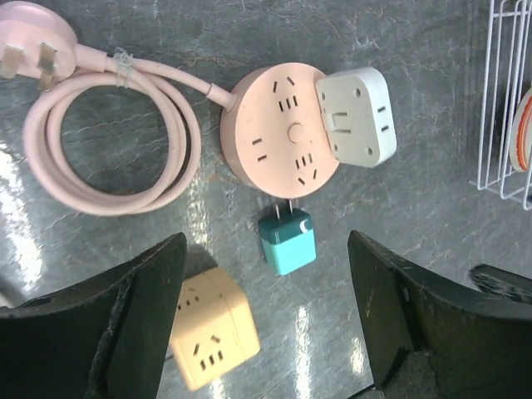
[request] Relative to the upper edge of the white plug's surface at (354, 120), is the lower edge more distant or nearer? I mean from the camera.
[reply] More distant
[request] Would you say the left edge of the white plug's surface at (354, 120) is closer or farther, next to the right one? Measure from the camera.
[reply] Farther
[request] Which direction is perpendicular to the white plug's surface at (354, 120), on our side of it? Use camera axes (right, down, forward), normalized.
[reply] x=-0.84, y=0.43, z=-0.32
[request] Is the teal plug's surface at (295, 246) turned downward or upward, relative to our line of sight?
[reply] Down
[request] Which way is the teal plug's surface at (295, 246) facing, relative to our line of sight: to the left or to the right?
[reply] Right
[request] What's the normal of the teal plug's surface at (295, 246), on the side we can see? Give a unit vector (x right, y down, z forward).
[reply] x=0.48, y=0.25, z=-0.84
